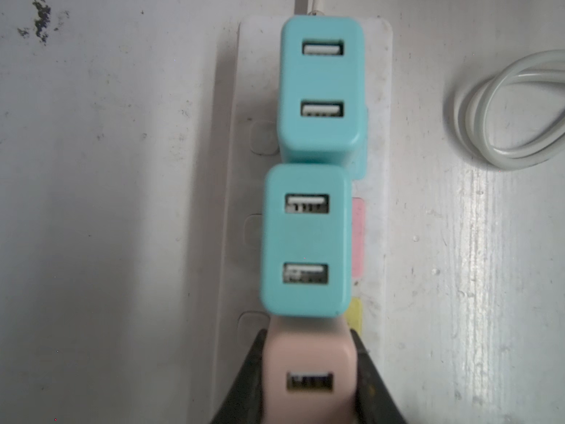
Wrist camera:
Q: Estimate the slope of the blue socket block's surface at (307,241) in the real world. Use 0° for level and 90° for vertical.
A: 2°
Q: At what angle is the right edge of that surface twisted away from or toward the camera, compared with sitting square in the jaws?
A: Toward by 5°
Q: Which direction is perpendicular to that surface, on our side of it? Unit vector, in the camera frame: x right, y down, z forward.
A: (-0.17, -0.06, -0.98)
